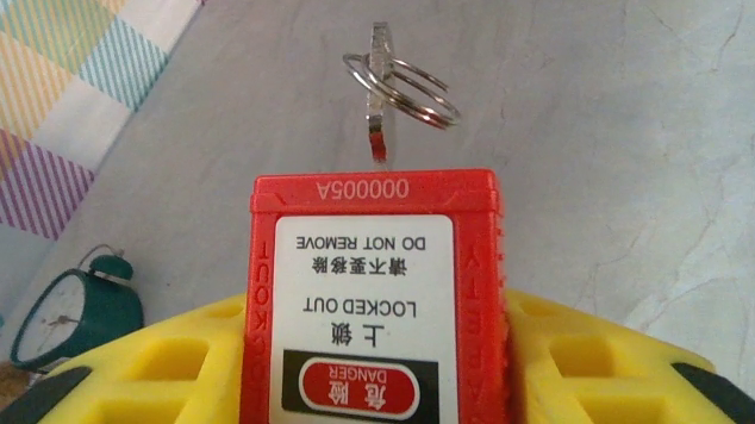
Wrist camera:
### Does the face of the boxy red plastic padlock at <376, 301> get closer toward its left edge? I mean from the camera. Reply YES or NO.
NO

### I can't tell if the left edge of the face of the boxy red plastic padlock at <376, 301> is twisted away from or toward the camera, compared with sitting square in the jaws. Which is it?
Away from the camera

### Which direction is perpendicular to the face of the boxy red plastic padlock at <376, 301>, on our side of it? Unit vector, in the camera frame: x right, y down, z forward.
(-0.23, -0.08, -0.97)

